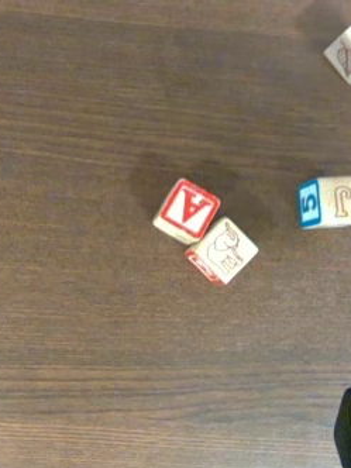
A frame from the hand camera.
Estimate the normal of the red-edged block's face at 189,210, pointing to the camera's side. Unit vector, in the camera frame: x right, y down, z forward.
[0.16, -0.11, -0.98]

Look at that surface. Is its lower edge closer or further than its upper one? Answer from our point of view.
closer

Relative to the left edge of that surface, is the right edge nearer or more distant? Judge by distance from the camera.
more distant

